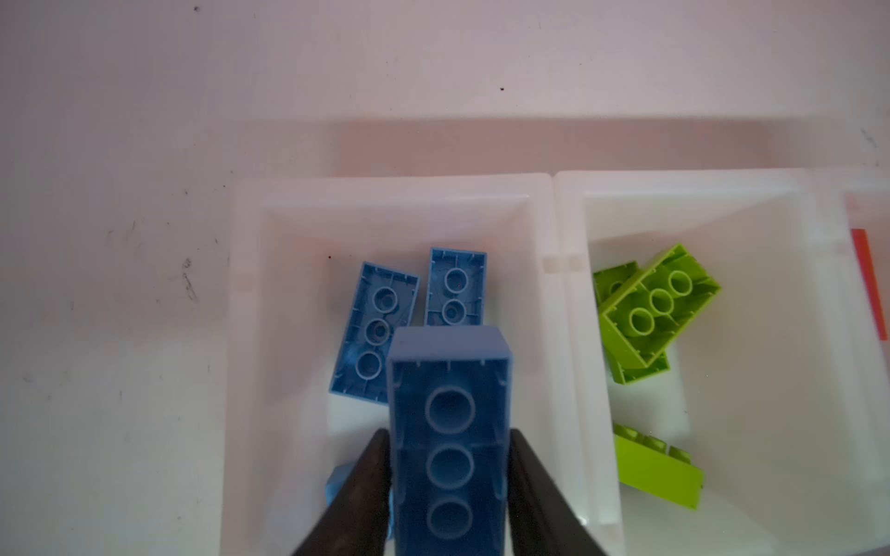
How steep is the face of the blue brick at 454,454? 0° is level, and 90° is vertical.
13 degrees
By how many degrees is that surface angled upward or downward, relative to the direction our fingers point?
Up by 24 degrees
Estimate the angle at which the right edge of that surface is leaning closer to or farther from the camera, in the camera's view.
Farther by 3 degrees
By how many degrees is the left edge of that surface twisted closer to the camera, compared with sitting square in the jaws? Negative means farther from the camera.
1
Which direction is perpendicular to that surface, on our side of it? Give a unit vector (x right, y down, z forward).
(0.02, 0.07, -1.00)
